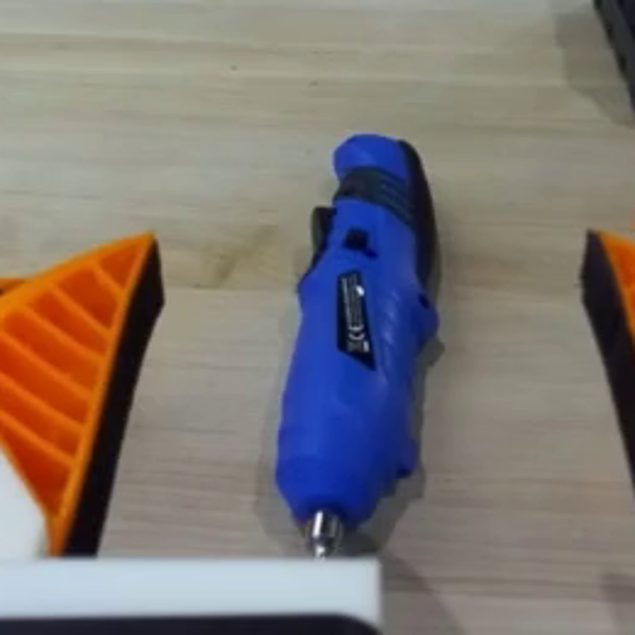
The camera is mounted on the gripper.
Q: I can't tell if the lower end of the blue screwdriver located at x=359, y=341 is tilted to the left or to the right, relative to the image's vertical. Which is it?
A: Left.
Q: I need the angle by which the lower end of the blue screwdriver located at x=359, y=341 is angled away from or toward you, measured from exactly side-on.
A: Toward by 45°.
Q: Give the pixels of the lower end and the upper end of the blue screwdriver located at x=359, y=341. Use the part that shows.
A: x=324, y=556 and x=392, y=138
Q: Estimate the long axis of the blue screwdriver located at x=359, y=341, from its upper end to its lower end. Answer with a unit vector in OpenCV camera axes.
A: x=-0.15, y=0.71, z=-0.68
